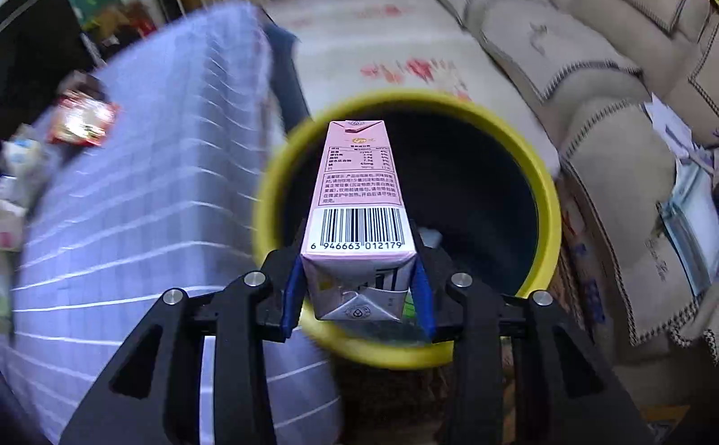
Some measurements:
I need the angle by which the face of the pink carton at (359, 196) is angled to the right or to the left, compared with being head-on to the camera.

to the left by 2 degrees

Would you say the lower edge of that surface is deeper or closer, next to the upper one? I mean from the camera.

closer

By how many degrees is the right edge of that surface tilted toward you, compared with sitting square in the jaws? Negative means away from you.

2

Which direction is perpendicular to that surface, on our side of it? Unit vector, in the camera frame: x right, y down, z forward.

[-0.02, -0.70, -0.71]

